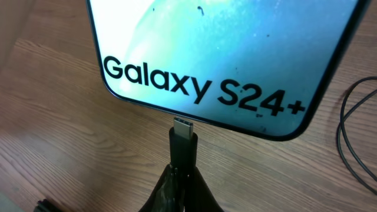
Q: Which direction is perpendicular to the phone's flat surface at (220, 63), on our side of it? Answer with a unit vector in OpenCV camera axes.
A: x=-0.33, y=0.47, z=-0.82
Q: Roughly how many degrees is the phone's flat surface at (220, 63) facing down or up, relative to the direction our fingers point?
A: 5 deg down
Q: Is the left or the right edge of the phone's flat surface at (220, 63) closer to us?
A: right
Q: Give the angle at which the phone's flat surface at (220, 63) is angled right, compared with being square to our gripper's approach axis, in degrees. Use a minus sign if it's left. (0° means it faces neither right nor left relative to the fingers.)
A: -20
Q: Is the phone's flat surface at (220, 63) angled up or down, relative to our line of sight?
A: down
